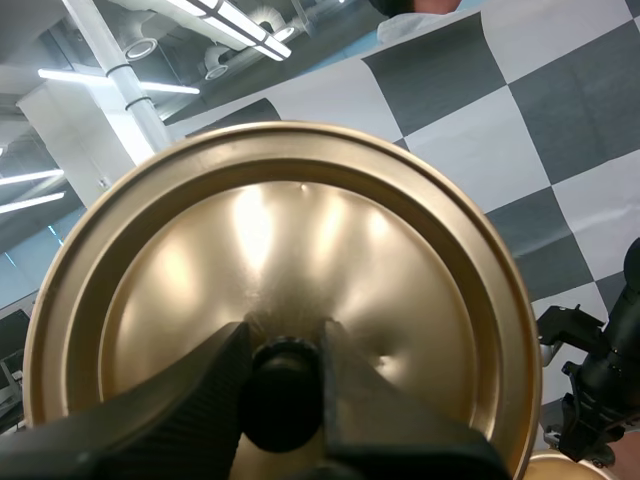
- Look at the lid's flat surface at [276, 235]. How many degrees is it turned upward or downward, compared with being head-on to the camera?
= Up by 4 deg
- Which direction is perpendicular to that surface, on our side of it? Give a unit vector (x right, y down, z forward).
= (-0.04, -0.07, -1.00)
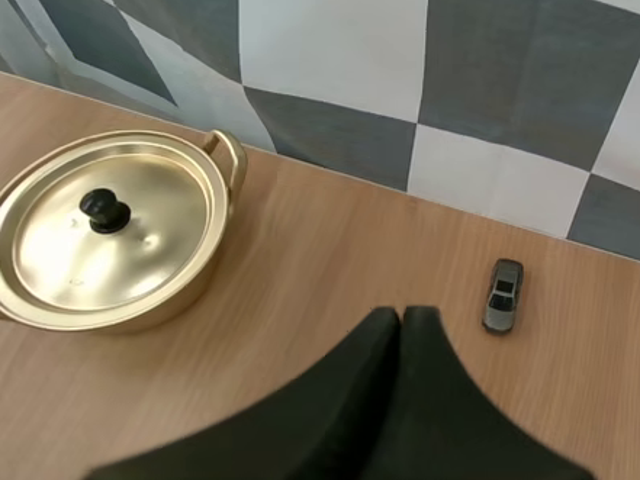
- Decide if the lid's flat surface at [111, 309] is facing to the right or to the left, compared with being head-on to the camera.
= Left
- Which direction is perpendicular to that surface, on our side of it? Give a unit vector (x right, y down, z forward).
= (-0.15, -0.46, -0.87)
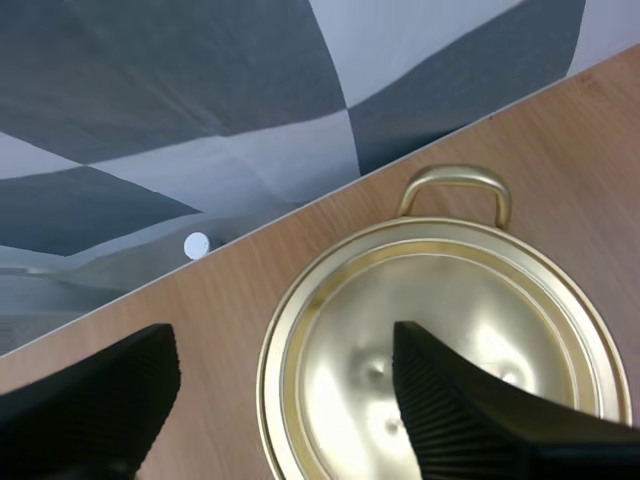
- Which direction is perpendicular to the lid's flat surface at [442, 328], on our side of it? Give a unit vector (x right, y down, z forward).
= (-0.23, -0.24, -0.94)
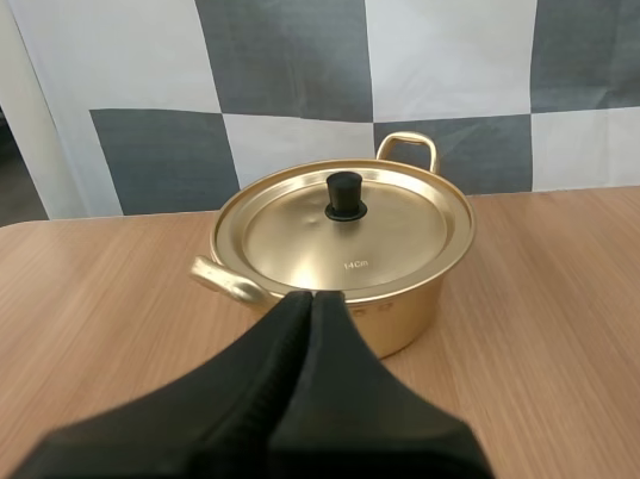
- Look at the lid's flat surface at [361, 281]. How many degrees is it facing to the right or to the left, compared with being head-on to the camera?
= Left by 7 deg
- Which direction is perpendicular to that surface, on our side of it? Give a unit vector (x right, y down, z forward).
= (-0.12, -0.83, -0.55)
